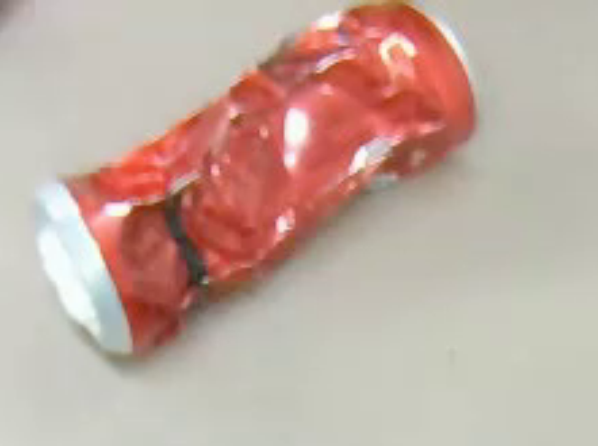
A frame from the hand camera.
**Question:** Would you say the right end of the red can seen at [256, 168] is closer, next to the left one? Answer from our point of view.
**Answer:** no

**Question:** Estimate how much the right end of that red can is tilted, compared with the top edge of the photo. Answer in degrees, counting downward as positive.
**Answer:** -33

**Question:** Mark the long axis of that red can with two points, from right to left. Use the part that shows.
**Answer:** [459, 46] and [63, 305]

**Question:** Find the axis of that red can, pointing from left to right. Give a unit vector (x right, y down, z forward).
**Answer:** [0.76, -0.54, 0.37]

